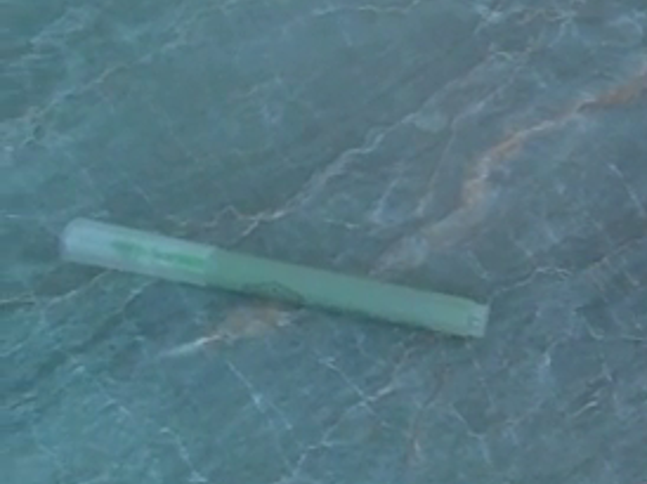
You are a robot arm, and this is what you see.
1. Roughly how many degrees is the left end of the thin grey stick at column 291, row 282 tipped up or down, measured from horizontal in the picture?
Up by 11°
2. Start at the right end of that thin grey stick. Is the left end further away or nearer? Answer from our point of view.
Further away
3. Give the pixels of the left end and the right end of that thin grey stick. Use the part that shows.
column 60, row 236 and column 487, row 322
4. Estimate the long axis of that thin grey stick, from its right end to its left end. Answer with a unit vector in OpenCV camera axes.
[-0.95, -0.23, 0.21]
